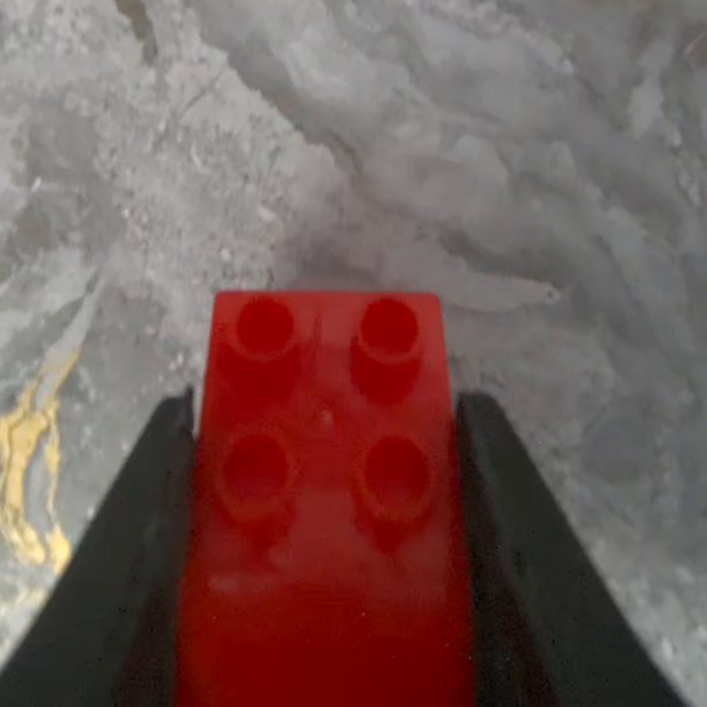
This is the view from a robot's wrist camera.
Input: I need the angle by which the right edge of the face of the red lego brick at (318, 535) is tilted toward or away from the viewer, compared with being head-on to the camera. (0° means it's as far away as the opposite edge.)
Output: Away from the viewer by 2°
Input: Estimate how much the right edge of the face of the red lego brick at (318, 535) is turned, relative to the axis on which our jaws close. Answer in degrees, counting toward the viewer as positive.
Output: -3
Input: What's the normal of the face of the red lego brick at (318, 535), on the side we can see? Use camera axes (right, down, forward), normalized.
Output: [0.07, -0.17, -0.98]
